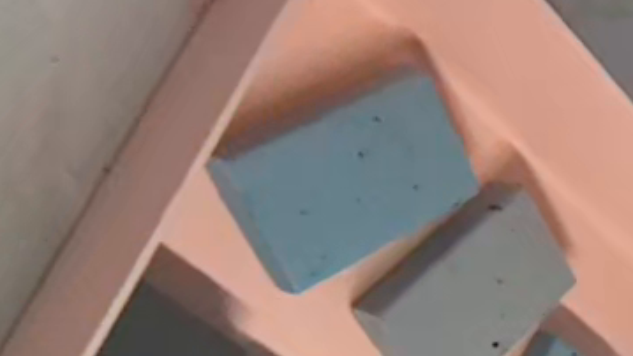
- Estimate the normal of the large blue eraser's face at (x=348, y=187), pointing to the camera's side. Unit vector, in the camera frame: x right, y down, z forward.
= [0.44, 0.05, -0.89]
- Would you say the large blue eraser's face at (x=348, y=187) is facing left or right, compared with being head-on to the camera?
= Right.
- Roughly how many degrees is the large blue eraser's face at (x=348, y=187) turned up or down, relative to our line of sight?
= 4 degrees down.
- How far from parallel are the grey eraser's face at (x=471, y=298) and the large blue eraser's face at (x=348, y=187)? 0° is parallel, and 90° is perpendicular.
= 2 degrees.
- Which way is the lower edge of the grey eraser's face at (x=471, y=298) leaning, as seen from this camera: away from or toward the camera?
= Away.
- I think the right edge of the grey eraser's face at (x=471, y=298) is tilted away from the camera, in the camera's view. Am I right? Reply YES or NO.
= YES
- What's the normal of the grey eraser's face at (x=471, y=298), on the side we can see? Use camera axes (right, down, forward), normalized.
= [0.46, 0.08, -0.88]
